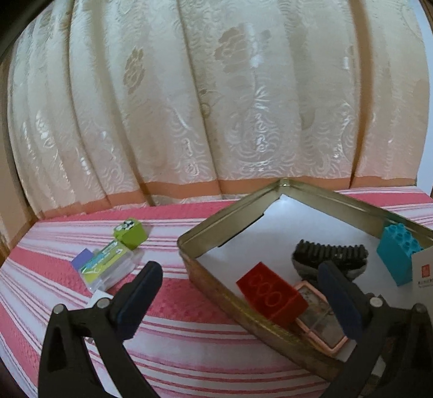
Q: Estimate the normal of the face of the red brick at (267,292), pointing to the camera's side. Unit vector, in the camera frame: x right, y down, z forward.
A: [-0.58, -0.78, -0.23]
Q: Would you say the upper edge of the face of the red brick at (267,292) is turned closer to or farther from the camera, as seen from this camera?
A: farther
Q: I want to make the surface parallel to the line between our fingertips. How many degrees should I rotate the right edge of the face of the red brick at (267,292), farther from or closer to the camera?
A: turn it 34° farther from the camera
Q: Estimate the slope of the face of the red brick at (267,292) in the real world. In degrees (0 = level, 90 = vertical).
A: 30°
